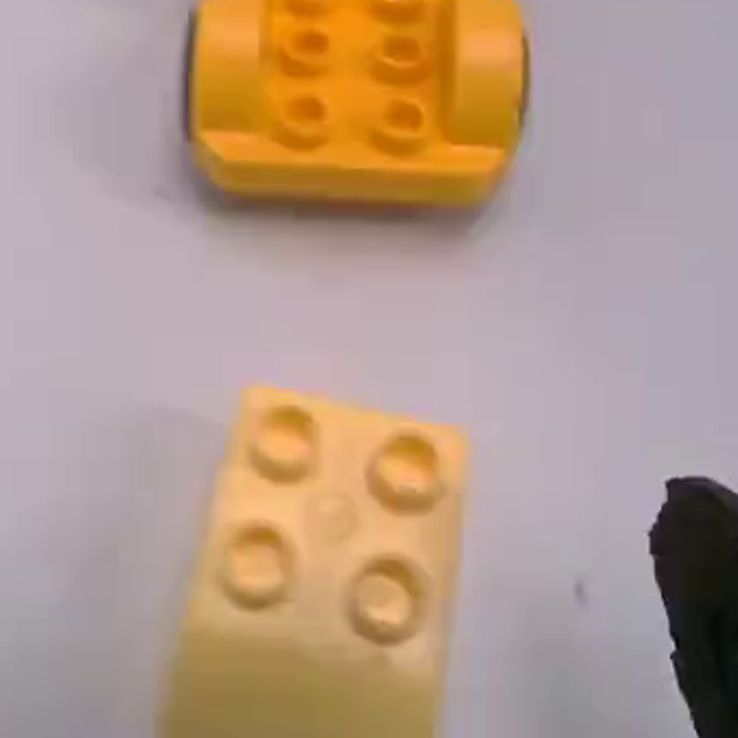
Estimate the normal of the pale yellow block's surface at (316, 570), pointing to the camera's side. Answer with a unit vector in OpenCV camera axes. x=0.09, y=-0.39, z=-0.92
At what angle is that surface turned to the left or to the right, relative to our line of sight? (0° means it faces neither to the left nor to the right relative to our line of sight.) 2° right.
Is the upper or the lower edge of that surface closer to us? Lower.
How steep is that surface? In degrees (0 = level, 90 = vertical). 2°.
